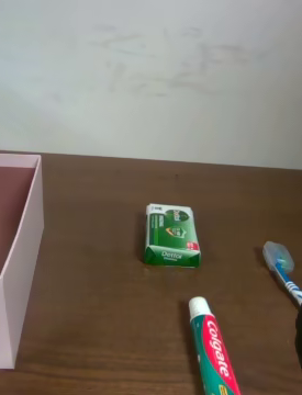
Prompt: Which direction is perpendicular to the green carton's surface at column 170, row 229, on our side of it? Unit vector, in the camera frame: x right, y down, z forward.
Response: x=0.09, y=-0.85, z=-0.52

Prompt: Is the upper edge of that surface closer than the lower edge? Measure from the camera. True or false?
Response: False

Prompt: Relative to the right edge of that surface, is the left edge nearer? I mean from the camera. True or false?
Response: True

